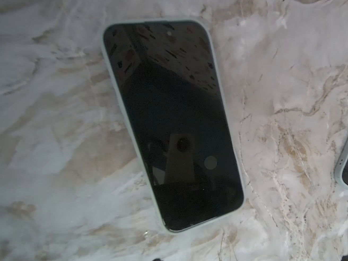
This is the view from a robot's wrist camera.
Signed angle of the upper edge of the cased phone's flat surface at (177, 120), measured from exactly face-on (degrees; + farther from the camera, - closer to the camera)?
7
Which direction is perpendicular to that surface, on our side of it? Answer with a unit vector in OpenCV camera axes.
[-0.03, -0.08, -1.00]
